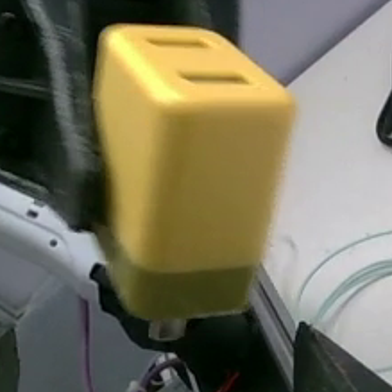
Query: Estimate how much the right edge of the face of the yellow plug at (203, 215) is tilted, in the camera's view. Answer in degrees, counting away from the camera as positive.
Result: 17
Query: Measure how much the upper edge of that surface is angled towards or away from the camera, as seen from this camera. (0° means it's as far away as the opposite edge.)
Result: Towards by 30 deg
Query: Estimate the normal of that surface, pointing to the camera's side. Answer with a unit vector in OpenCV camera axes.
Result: [0.25, 0.46, -0.85]
